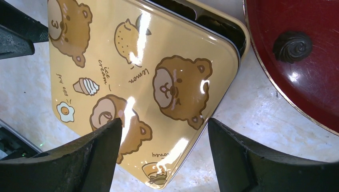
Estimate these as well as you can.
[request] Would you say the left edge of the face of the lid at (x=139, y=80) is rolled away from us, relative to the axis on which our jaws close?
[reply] yes
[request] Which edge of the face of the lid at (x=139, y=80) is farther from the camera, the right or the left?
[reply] left
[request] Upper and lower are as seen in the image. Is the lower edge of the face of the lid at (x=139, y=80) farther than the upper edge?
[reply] yes
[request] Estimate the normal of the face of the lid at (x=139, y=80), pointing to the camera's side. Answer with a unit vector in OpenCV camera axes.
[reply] [-0.38, 0.34, -0.86]
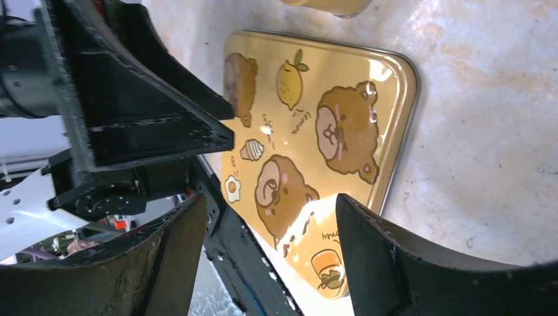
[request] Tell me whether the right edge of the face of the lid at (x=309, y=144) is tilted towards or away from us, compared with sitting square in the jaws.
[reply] towards
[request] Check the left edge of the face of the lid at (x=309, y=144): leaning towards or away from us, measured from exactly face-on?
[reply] away
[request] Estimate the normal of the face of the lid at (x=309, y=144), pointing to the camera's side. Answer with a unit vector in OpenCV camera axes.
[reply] [-0.76, 0.19, -0.63]
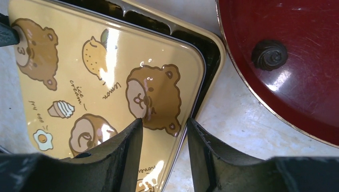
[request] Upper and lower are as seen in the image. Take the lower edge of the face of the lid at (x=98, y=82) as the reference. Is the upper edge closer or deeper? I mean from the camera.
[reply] closer
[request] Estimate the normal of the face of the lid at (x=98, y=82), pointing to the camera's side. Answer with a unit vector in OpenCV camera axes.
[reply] [-0.26, 0.34, -0.91]
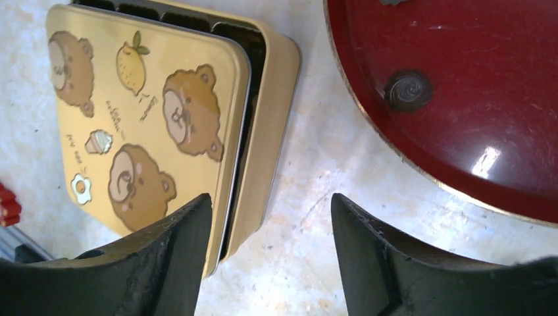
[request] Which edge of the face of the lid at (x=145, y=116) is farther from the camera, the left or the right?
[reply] left
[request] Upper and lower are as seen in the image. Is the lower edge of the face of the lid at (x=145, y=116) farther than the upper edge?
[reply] yes
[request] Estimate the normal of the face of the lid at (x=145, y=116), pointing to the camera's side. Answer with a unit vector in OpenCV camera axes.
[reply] [-0.42, 0.24, -0.87]
